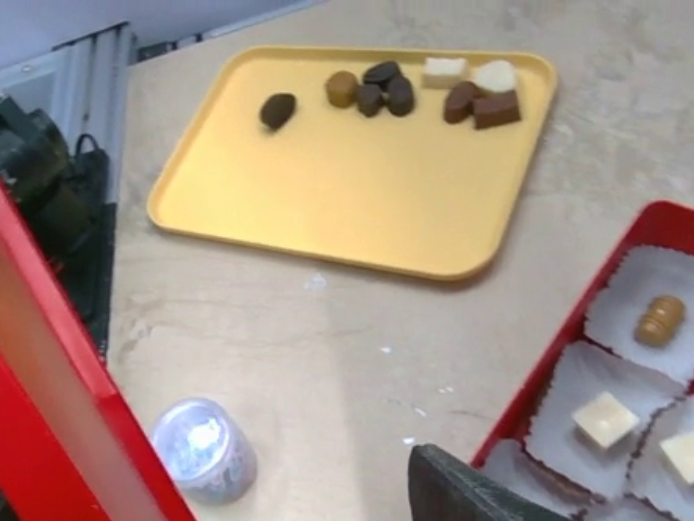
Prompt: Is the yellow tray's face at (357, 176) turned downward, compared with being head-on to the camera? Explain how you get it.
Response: Normal (right, down, forward): x=-0.20, y=-0.57, z=-0.79
Result: nope

